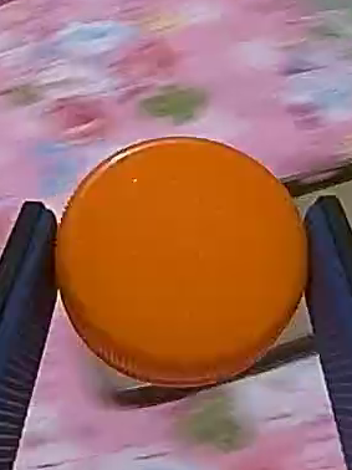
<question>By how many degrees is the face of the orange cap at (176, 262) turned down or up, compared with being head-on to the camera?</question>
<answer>9° up.</answer>
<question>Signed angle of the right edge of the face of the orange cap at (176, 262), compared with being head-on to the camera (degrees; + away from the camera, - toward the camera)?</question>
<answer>1</answer>
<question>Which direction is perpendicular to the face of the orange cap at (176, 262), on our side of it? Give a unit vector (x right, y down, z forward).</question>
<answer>[0.01, -0.20, -0.98]</answer>
